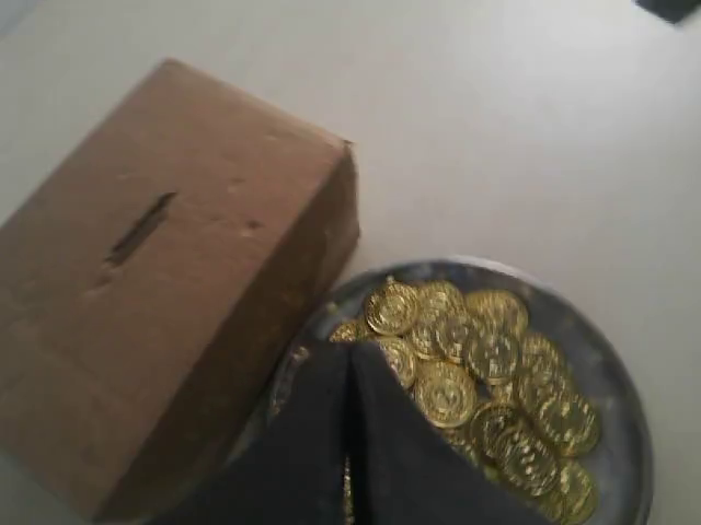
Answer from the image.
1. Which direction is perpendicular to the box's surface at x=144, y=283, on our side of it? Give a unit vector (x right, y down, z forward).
(-0.11, -0.39, -0.91)
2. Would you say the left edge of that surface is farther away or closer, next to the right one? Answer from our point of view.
Farther away.
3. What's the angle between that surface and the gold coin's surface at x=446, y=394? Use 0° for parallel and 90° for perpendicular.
1°.
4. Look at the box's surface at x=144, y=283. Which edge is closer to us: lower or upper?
Lower.
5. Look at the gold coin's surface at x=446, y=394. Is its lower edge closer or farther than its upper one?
Closer.
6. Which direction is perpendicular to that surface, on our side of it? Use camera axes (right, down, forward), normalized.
(-0.11, -0.40, -0.91)
